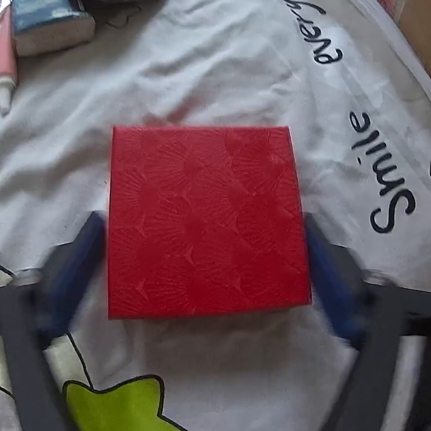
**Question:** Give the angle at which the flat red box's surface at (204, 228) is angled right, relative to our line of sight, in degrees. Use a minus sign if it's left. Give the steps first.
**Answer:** Normal (right, down, forward): x=0.15, y=-0.18, z=-0.97
Result: 7

